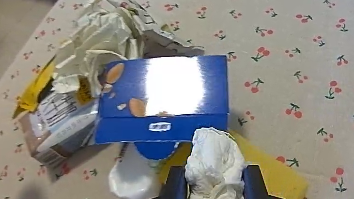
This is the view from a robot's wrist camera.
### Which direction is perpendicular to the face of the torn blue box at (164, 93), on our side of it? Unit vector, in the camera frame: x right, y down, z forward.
(-0.28, -0.41, -0.87)

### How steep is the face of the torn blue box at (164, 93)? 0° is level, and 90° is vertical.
7°

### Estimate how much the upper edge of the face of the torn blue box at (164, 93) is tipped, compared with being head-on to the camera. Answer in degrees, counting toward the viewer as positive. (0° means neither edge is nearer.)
-27

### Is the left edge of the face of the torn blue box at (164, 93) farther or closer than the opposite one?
Farther

